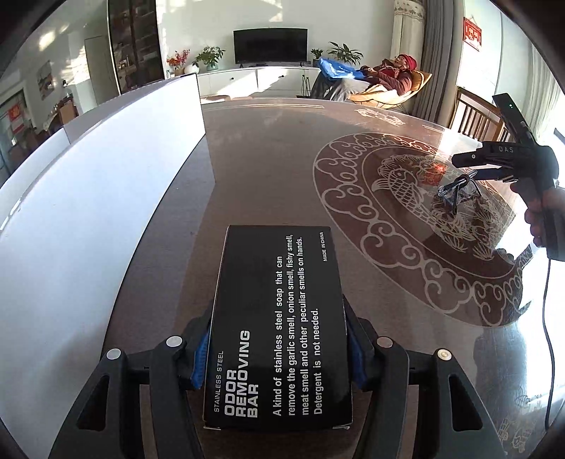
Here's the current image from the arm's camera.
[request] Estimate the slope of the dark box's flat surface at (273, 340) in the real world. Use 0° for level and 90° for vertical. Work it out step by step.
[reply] Normal (right, down, forward): x=0.00, y=-0.73, z=-0.69
Up: x=0.00, y=-0.66, z=-0.75
Result: 5 deg
